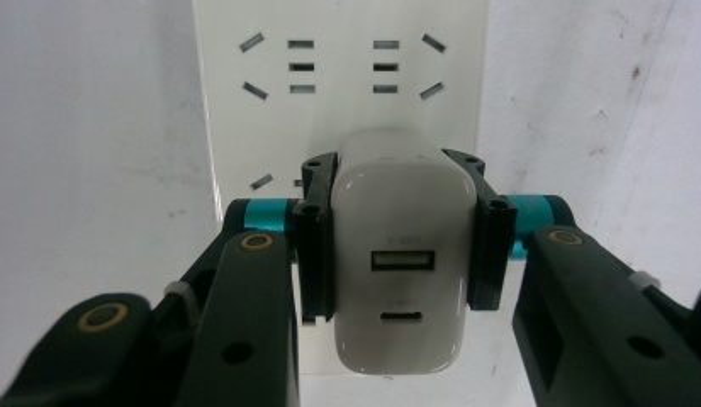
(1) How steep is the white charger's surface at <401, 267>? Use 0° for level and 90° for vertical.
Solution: 3°
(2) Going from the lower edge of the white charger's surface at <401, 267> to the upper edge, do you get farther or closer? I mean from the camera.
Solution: closer
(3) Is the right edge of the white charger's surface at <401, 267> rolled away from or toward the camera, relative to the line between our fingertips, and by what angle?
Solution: 0°
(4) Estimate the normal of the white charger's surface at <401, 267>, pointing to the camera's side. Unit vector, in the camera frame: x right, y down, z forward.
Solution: (-0.02, 0.31, -0.95)
